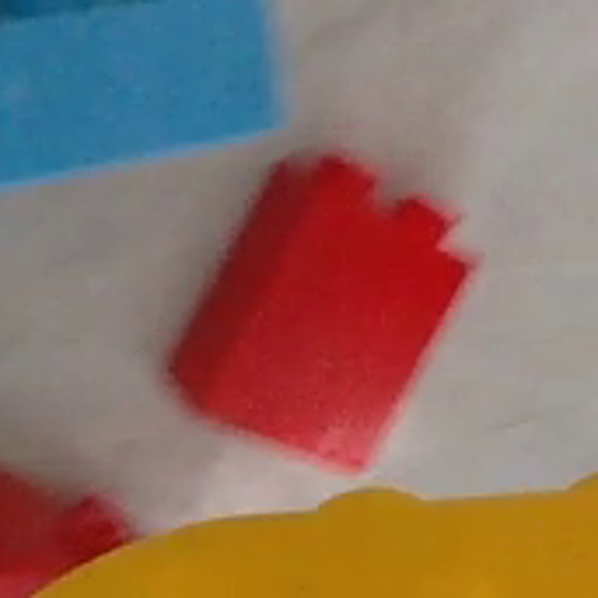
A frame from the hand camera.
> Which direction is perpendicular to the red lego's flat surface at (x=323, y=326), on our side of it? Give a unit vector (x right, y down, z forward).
[0.38, 0.32, -0.87]
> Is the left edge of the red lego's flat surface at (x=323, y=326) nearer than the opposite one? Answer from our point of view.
Yes.
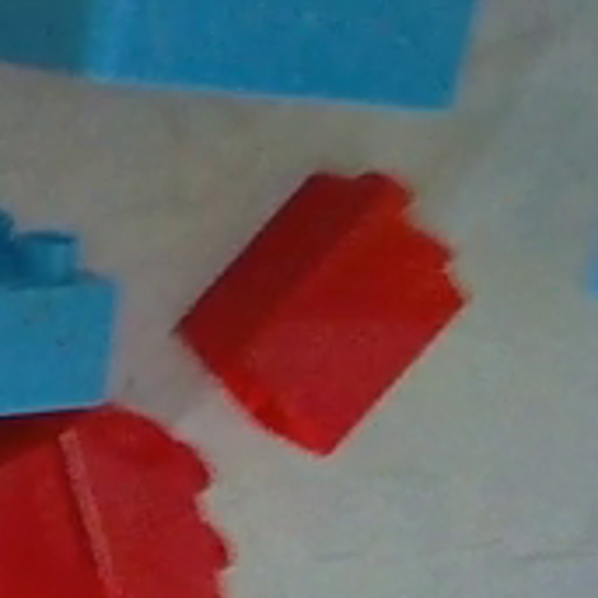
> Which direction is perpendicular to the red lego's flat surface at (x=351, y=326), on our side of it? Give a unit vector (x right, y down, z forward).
[0.69, 0.26, -0.68]
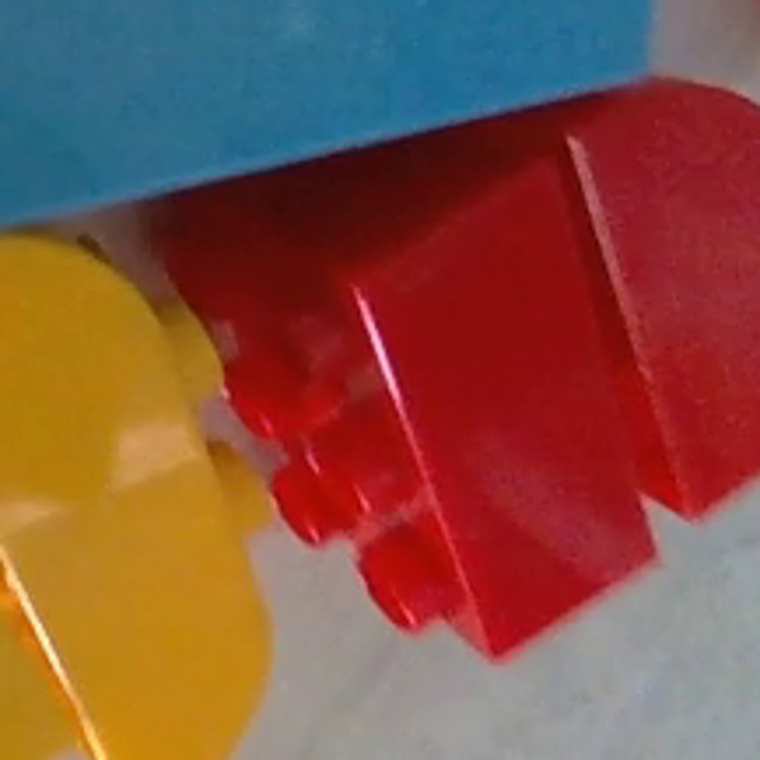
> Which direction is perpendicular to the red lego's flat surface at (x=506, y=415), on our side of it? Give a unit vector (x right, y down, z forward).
[0.57, 0.40, -0.71]
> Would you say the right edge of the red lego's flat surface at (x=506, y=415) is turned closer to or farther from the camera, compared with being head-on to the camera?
Farther.
